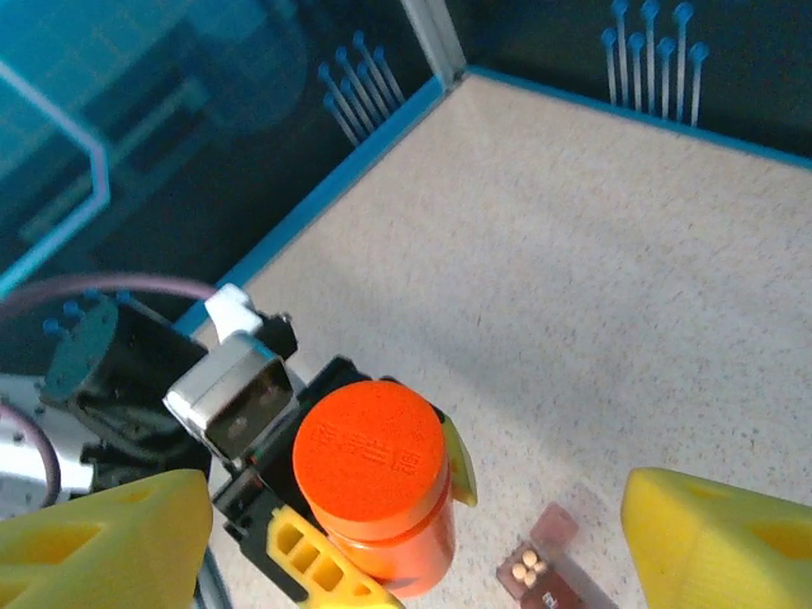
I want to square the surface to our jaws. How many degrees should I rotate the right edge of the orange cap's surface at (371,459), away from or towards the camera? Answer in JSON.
{"turn": "away", "degrees": 5}

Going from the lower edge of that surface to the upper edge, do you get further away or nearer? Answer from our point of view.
further away

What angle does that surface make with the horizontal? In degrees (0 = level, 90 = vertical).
19°

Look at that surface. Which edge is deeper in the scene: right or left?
left

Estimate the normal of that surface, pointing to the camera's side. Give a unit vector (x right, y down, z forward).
x=-0.10, y=-0.61, z=-0.79

